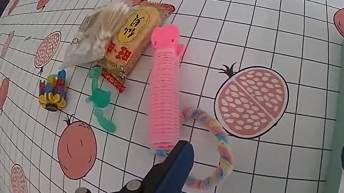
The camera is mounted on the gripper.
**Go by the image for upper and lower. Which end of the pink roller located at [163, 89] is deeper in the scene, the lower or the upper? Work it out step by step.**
Ends: lower [165, 155]; upper [169, 24]
Axis, upper to lower (right, down, forward): [0.00, 0.89, -0.45]
Result: Upper.

